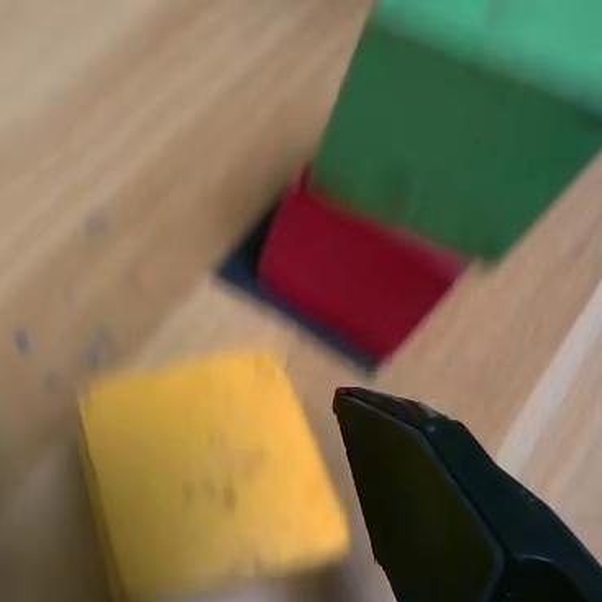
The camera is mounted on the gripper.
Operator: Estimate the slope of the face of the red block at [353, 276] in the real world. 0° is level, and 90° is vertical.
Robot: 89°.
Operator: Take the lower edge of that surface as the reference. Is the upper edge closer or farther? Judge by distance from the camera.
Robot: Closer.
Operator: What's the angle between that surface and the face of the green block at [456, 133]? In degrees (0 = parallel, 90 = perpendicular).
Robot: 4°.
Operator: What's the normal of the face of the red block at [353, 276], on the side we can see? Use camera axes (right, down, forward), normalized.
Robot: [-0.48, 0.64, -0.60]
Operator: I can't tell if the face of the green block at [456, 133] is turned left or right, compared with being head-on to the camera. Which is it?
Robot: Left.
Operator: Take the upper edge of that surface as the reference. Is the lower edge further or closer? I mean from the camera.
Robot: Further.
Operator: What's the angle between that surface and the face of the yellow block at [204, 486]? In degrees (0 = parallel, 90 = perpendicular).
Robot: 88°.
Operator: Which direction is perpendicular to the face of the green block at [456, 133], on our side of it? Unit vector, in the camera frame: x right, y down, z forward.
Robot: [-0.44, 0.68, -0.59]
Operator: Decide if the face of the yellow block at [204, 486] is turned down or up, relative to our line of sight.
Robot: Up.
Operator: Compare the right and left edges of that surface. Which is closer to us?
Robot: The left edge.
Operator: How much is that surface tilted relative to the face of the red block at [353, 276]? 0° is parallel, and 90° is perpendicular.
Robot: 89°.
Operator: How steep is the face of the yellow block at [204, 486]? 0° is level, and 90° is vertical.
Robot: 1°.
